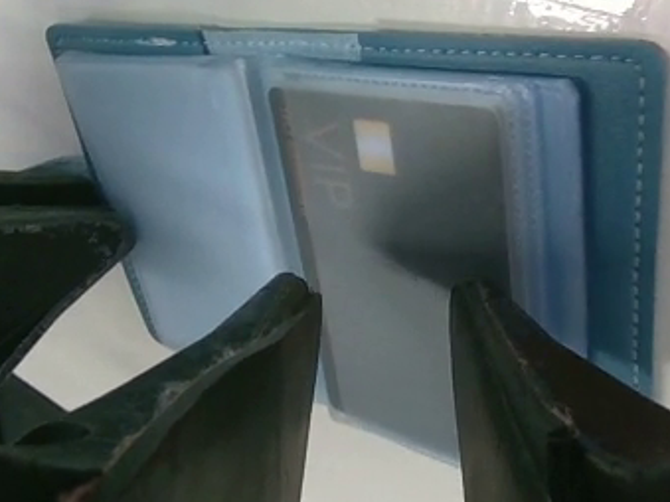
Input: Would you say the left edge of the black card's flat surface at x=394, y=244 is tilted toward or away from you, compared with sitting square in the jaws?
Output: away from me
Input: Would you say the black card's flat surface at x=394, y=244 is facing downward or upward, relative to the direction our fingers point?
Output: upward
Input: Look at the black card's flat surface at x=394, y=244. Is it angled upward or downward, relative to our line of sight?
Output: downward
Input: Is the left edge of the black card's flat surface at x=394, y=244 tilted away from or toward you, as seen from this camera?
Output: away from me
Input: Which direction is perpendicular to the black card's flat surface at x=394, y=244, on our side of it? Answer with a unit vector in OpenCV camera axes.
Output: x=-0.58, y=0.47, z=-0.66
